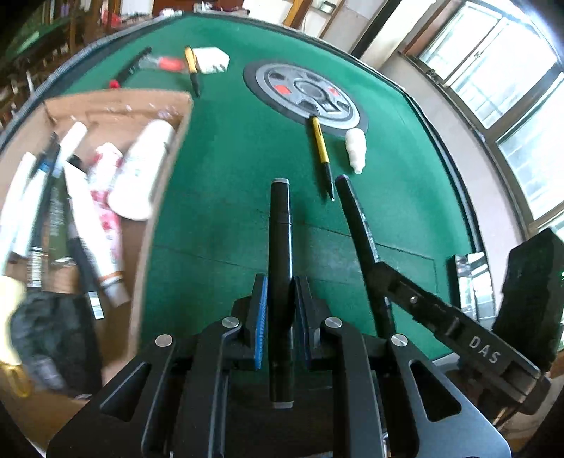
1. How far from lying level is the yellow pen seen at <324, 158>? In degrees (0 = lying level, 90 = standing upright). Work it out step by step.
Ends: upper <313, 116>; lower <332, 201>
Axis, lower to upper (right, down, forward): x=-0.05, y=-0.92, z=0.39
Up: x=0.35, y=-0.40, z=-0.85
Result: 1°
